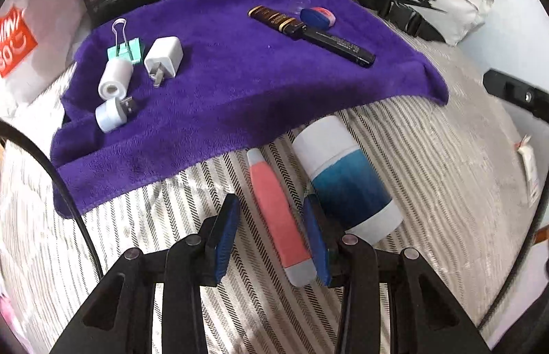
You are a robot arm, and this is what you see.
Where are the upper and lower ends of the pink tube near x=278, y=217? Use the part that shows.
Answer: x=251, y=148 and x=307, y=284
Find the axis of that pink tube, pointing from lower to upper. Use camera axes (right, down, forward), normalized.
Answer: [-0.37, -0.87, 0.32]
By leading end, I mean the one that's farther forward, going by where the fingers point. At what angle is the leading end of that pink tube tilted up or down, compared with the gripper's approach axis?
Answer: up by 46 degrees
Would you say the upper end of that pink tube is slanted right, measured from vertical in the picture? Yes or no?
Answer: no
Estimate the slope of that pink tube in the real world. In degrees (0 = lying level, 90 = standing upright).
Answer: 4 degrees
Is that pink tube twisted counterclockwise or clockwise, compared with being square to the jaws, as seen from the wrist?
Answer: counterclockwise
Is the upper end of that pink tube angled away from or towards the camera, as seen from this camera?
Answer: away
